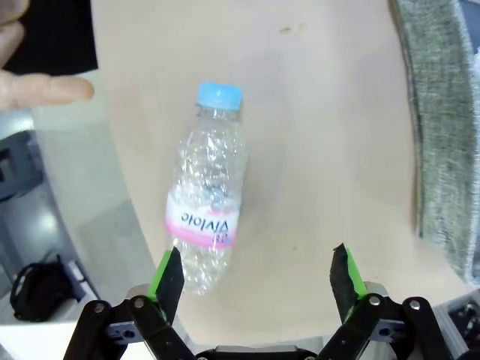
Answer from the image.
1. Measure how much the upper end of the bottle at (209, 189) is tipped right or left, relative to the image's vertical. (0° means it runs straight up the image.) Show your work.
Ends: upper (221, 84); lower (200, 294)
Result: 6° right
